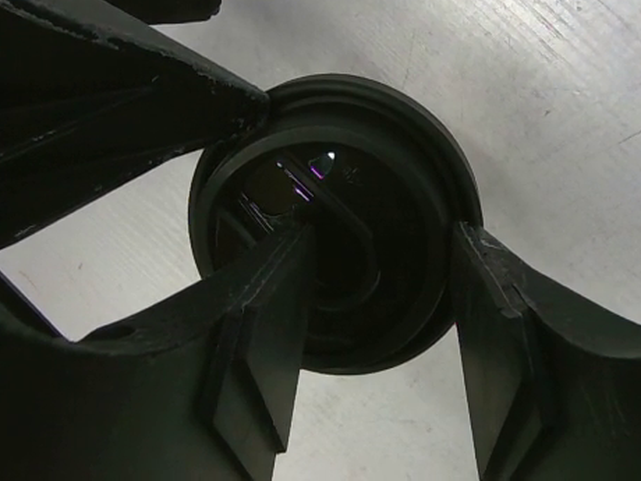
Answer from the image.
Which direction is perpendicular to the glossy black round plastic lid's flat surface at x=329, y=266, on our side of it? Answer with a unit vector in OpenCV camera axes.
[-0.26, 0.31, -0.91]
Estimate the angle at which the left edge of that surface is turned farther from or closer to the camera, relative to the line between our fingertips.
9 degrees farther
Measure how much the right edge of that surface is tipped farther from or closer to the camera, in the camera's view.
15 degrees closer
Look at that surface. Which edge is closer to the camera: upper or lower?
upper
